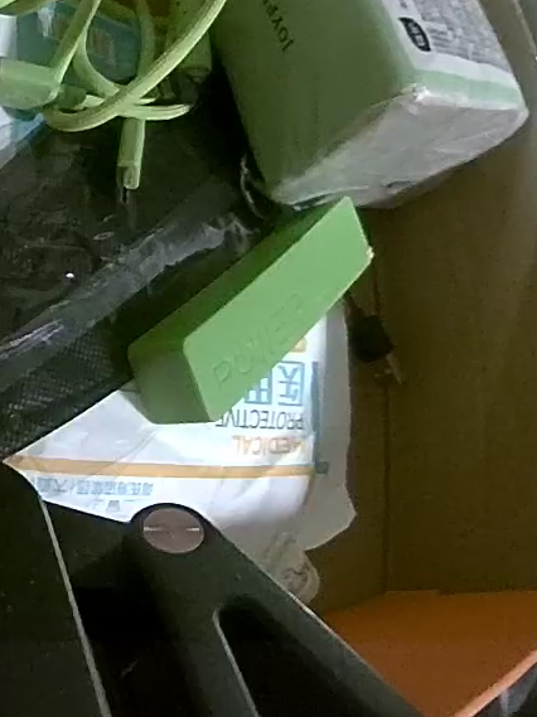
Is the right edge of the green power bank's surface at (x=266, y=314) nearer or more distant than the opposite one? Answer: More distant
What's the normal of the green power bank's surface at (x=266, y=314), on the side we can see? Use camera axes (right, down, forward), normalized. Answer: (0.74, -0.07, -0.67)
